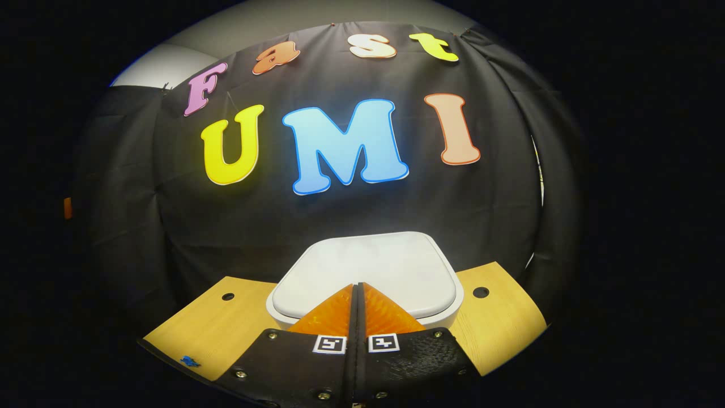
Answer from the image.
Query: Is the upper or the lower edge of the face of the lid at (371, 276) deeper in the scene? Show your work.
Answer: Normal (right, down, forward): (-0.08, -0.97, -0.25)
Result: the upper edge
